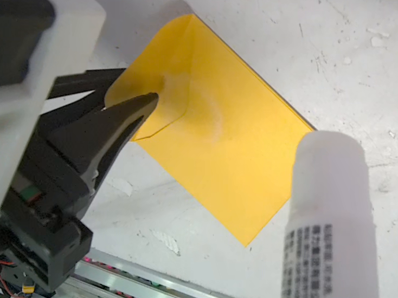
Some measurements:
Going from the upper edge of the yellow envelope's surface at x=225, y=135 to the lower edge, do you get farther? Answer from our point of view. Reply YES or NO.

YES

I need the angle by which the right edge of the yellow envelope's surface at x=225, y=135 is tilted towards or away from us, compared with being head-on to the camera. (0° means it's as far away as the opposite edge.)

Towards us by 35 degrees

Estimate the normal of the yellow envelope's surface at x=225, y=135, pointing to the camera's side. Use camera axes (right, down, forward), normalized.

x=-0.57, y=0.42, z=-0.70

